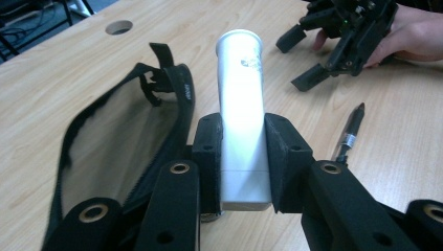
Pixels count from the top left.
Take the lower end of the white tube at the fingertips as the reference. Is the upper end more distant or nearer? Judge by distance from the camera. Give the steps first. Ends: upper (237, 29); lower (248, 210)
Axis, lower to upper (right, down, forward): [-0.01, -0.88, 0.47]
Result: More distant.
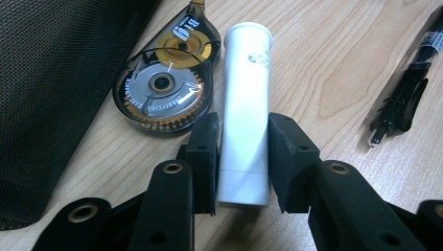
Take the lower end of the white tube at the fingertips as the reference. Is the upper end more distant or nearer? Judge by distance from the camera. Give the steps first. Ends: upper (249, 22); lower (243, 204)
Axis, lower to upper (right, down, forward): [0.06, -0.96, 0.27]
Result: More distant.
